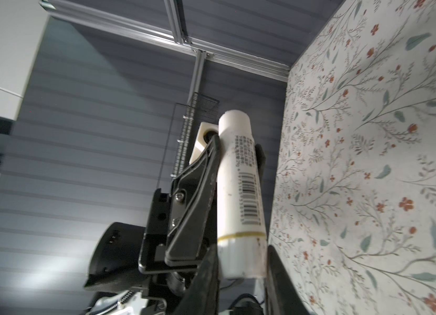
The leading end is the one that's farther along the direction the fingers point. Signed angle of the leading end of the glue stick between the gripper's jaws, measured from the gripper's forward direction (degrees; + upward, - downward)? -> 31
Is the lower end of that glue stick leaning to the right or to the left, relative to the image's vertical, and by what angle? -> to the right by 4°
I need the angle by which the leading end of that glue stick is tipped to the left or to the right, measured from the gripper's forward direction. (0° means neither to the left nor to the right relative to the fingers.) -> to the left by 5°
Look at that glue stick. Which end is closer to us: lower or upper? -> the lower end
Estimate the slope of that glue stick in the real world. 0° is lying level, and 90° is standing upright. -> 8°
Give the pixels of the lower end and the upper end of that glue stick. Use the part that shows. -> <245, 280> and <233, 110>
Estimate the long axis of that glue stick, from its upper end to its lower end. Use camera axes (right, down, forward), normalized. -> (0.01, 0.86, -0.52)
